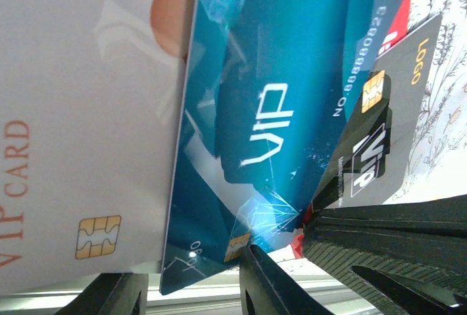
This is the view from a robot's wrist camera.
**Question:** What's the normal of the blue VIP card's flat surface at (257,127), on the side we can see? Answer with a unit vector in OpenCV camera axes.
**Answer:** [0.56, 0.51, -0.65]

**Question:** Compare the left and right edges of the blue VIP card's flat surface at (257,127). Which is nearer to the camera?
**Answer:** Left.

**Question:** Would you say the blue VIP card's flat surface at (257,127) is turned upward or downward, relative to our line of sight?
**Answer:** Down.

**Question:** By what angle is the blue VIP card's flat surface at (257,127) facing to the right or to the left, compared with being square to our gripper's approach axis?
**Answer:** Right by 28 deg.

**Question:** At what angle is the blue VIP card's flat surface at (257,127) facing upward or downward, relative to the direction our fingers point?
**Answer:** Down by 10 deg.

